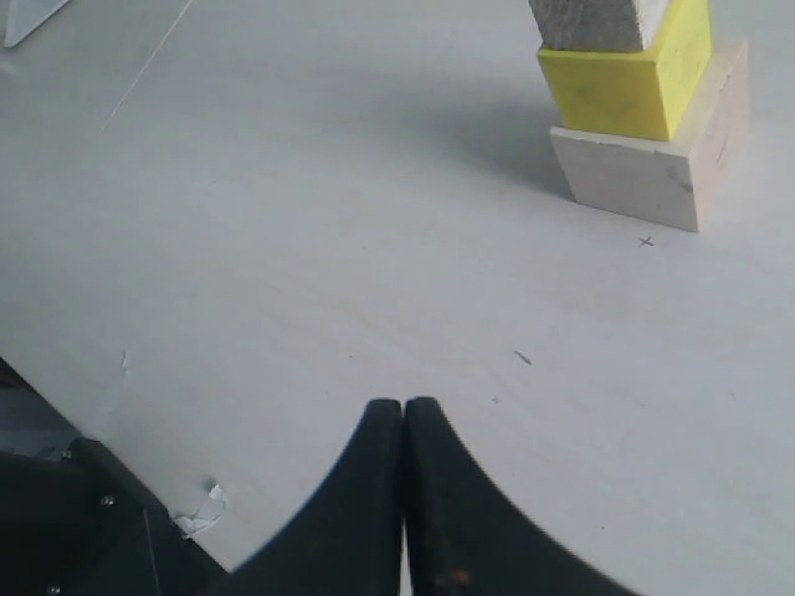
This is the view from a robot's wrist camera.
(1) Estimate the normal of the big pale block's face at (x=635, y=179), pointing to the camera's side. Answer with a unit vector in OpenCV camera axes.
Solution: [-0.50, 0.85, -0.16]
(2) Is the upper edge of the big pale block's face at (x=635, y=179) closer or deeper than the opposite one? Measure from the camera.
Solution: closer
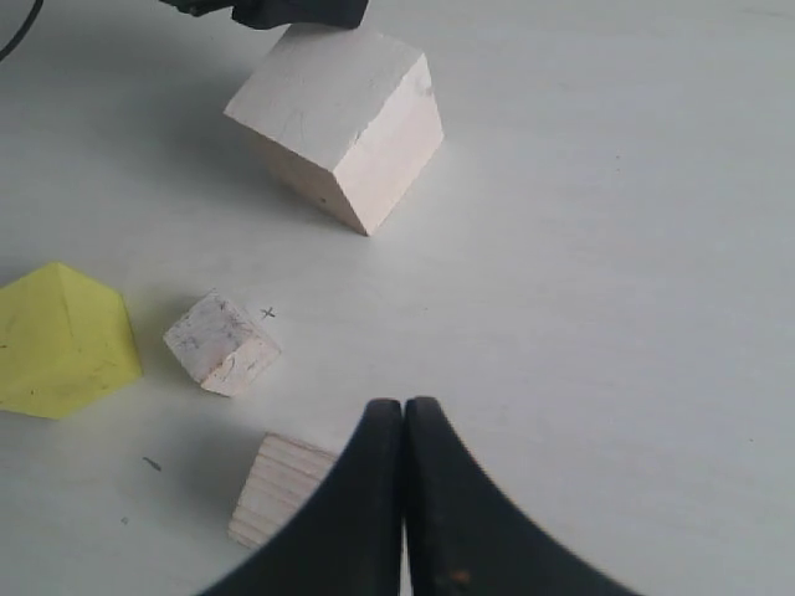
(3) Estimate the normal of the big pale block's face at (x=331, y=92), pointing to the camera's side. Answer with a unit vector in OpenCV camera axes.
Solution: [-0.17, -0.35, -0.92]
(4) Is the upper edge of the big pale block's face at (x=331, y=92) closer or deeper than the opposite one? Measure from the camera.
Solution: deeper
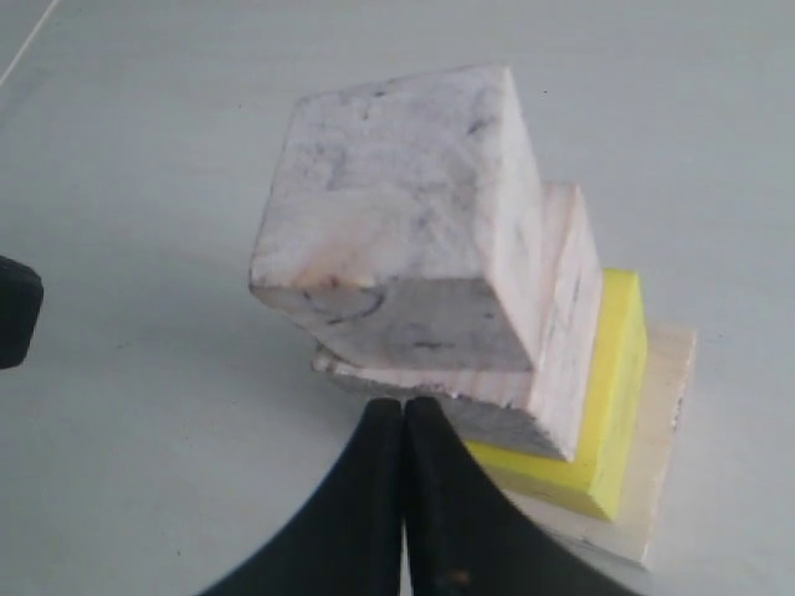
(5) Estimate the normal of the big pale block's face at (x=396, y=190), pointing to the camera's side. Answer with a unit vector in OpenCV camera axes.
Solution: [-0.37, -0.40, -0.84]
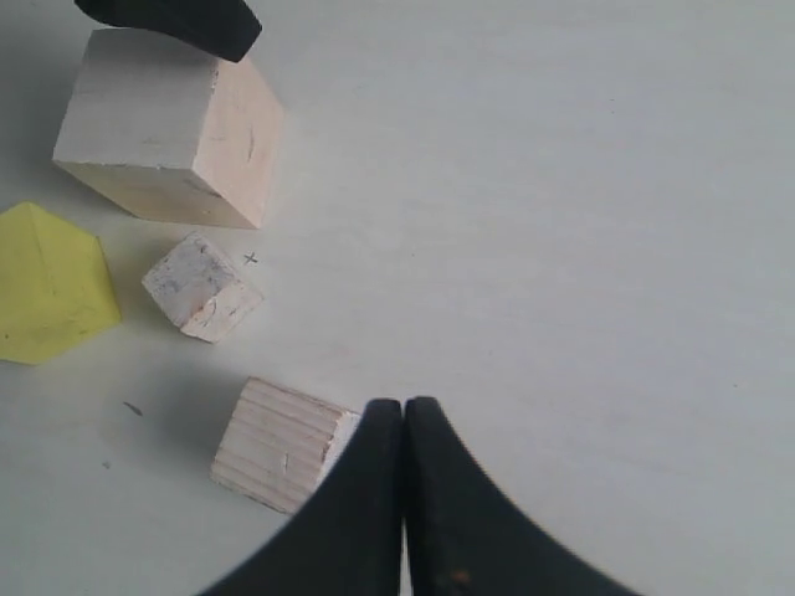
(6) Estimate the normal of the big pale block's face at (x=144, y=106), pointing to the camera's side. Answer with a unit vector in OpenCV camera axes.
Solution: [-0.21, -0.23, -0.95]
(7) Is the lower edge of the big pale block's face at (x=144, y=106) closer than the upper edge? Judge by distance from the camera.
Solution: yes
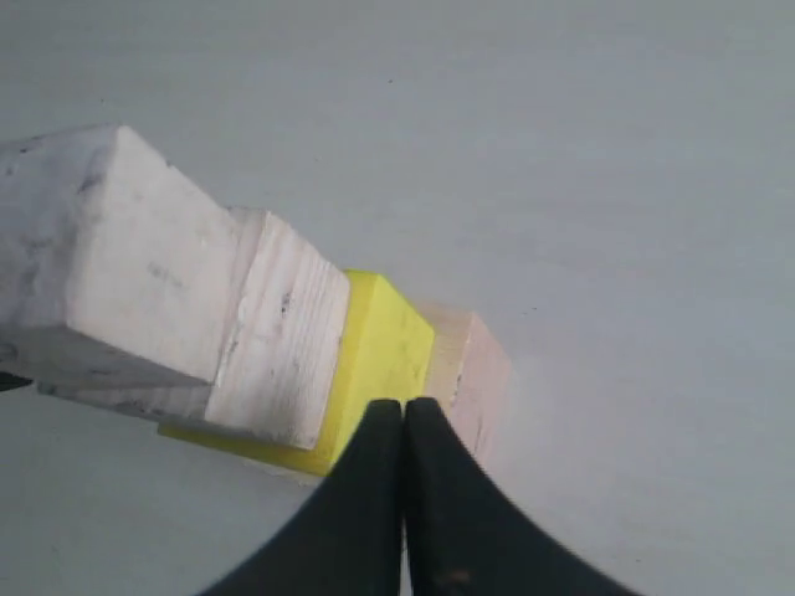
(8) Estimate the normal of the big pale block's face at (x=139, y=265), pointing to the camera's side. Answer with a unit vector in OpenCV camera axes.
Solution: [0.92, 0.05, -0.39]
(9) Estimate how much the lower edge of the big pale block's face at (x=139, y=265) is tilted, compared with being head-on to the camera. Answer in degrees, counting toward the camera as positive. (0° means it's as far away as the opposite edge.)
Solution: -2
